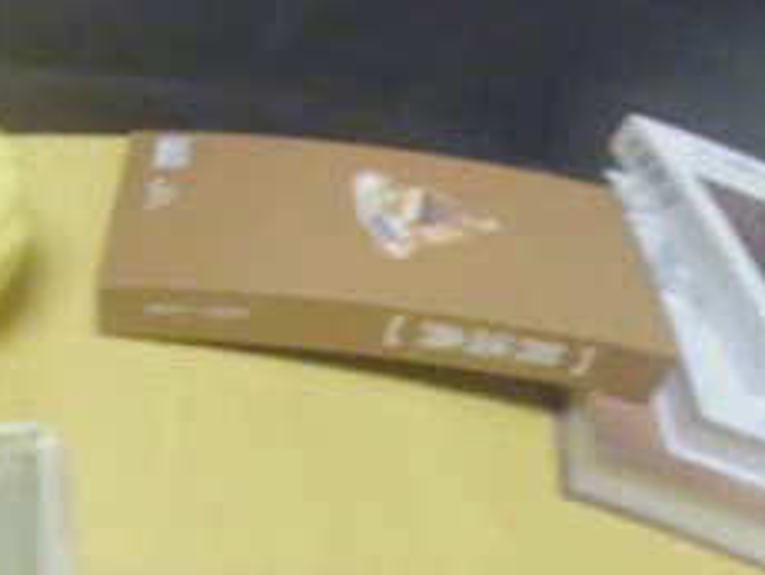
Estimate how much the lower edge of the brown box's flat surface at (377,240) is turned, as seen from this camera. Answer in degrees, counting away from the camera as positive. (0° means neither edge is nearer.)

-53

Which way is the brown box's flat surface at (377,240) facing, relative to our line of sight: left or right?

Right

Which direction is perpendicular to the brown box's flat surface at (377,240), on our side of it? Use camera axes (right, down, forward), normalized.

[0.18, -0.75, -0.63]

